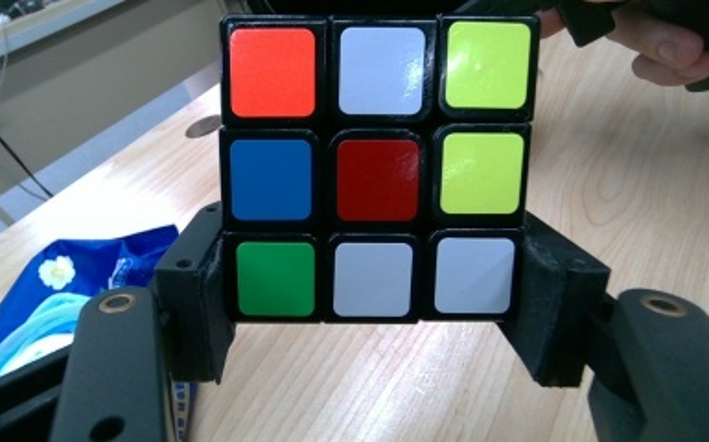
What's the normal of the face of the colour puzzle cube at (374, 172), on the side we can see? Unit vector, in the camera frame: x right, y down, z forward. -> x=0.07, y=0.19, z=-0.98
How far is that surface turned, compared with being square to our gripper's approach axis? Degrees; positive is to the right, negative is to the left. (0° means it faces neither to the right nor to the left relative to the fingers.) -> -1
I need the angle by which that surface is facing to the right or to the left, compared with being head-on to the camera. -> 7 deg to the right
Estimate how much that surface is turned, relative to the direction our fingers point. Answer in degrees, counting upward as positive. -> 6
